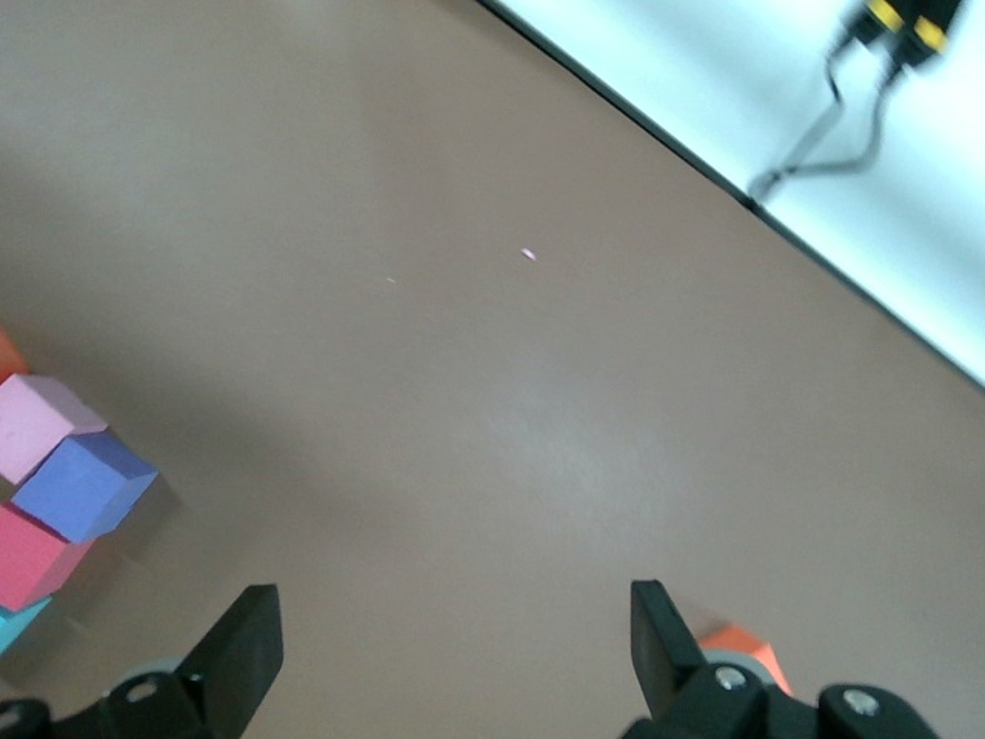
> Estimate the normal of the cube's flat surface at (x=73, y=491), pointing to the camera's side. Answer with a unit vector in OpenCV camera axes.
(0.18, -0.09, -0.98)
